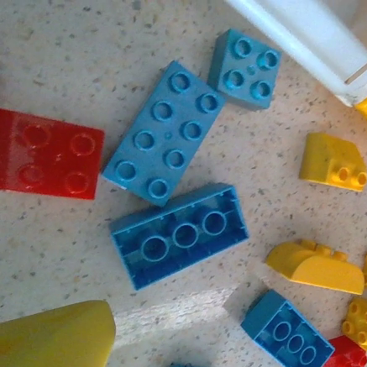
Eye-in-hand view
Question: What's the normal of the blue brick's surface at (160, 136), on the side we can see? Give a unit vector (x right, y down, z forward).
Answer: x=0.26, y=0.09, z=-0.96

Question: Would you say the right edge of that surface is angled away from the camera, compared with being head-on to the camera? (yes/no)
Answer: Yes.

